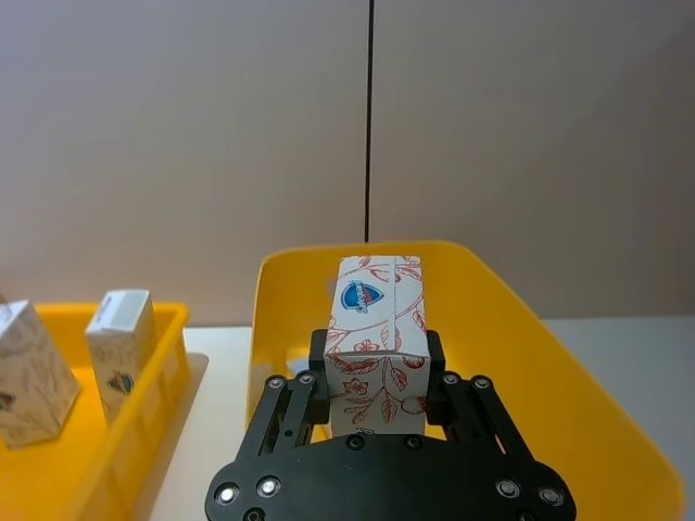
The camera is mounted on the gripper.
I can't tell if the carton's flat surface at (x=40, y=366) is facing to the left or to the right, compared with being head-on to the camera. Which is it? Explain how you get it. Normal (right, down, forward): (0.97, -0.20, 0.14)
Result: Right
